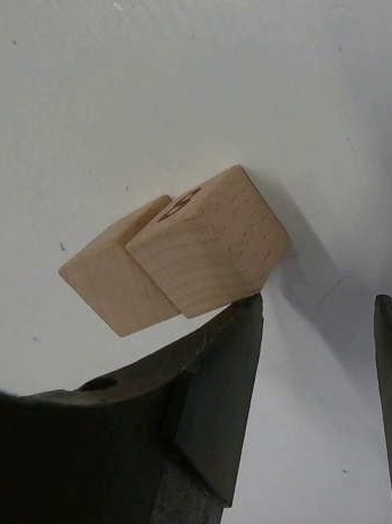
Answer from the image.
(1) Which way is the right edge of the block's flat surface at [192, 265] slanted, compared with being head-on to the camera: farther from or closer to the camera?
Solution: closer to the camera
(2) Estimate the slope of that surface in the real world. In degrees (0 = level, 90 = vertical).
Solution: 2 degrees
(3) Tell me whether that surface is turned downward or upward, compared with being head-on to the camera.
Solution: downward
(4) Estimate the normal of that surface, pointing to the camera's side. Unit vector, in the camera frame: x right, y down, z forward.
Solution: (-0.40, 0.57, -0.72)
